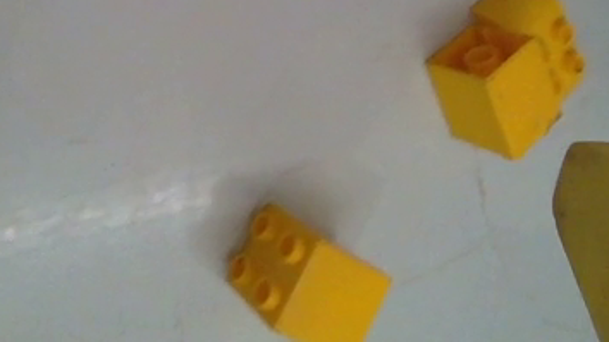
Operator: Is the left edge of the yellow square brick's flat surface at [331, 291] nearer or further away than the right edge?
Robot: Nearer.
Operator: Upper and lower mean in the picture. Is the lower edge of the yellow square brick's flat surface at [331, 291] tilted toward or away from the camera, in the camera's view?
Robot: Away from the camera.
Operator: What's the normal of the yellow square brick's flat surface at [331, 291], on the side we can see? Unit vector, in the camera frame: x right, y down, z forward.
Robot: [0.55, 0.31, -0.78]
